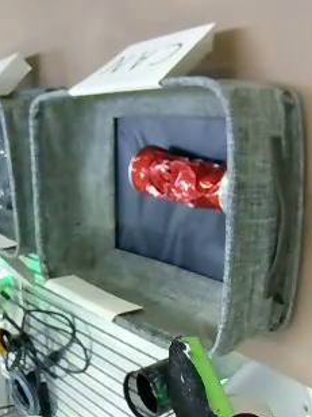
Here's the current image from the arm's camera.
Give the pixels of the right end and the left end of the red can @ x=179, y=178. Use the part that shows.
x=227, y=193 and x=130, y=164
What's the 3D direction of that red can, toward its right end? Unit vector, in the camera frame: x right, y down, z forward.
[0.72, 0.25, -0.65]
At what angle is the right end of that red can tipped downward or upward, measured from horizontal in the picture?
16 degrees down
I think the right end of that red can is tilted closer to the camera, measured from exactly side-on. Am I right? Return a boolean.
true
